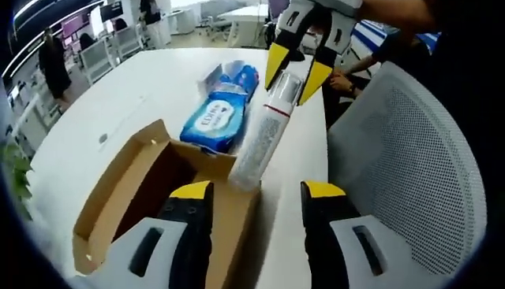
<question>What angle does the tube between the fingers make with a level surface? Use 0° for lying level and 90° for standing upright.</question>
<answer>37°</answer>
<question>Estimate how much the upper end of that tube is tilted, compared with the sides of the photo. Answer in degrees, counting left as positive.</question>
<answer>-26</answer>
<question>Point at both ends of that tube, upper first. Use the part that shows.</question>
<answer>[294, 74] and [239, 188]</answer>
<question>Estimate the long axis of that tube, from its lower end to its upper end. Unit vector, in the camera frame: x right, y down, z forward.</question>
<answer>[0.44, -0.90, -0.08]</answer>
